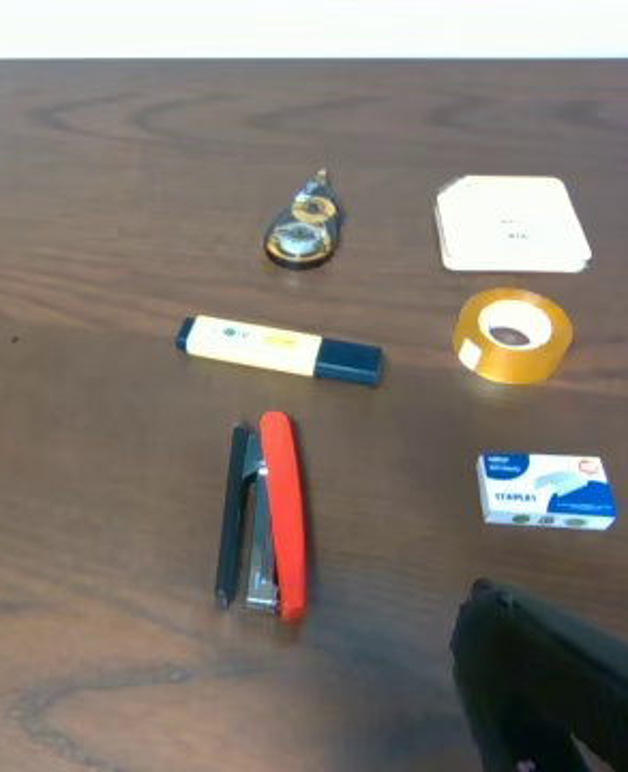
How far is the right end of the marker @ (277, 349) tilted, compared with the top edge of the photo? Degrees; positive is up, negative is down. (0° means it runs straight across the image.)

-10

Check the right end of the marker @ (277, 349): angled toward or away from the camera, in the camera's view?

toward the camera

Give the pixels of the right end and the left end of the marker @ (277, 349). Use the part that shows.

(381, 368) and (178, 332)

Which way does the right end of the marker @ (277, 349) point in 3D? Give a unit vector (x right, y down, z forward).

x=0.97, y=0.19, z=-0.11

